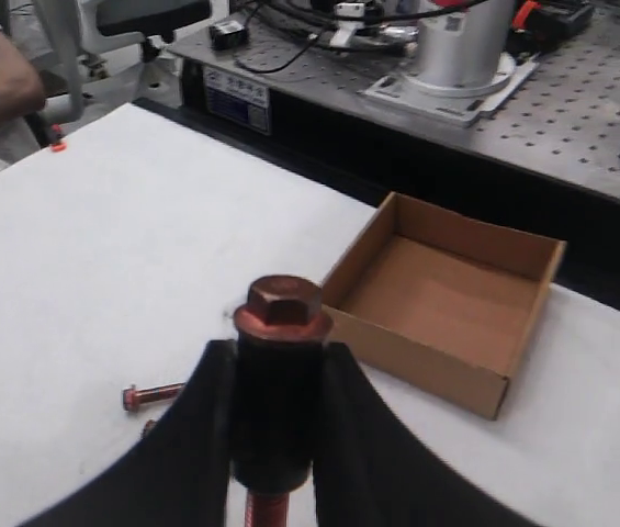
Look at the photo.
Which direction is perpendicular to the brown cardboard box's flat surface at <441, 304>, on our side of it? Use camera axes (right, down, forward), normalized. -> [-0.02, -0.71, -0.71]
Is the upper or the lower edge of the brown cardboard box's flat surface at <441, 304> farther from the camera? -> The upper edge.
